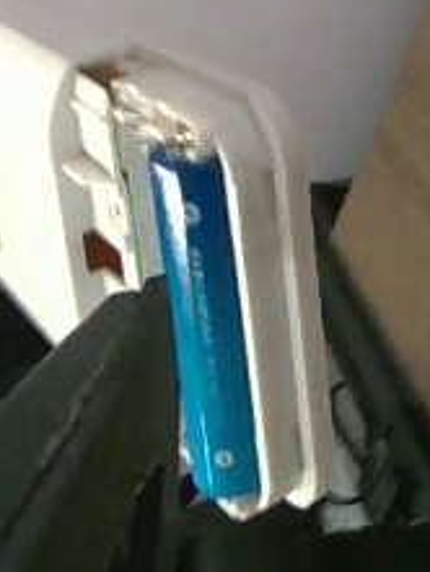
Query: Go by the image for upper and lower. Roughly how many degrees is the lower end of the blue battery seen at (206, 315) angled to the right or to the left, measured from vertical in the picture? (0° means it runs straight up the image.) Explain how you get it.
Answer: Ends: lower (228, 500); upper (186, 146)
Result: to the right by 7°
